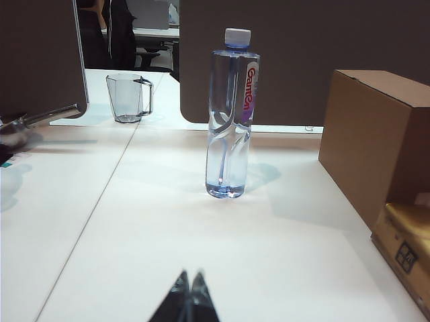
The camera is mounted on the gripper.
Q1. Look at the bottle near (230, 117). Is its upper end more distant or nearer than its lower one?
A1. nearer

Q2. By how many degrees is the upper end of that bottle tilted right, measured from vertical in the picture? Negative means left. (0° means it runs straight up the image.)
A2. 3

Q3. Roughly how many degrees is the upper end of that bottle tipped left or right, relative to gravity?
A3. 1 degree left

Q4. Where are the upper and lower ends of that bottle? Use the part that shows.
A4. (235, 28) and (226, 198)

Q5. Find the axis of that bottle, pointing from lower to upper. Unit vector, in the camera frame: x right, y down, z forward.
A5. [0.03, -0.89, -0.46]

